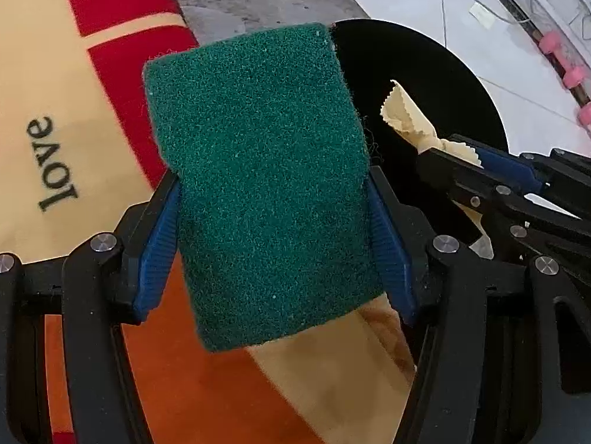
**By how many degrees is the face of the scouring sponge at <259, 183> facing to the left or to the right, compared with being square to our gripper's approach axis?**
to the right by 7°

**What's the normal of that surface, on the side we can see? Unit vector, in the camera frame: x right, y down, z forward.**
[0.17, 0.10, -0.98]

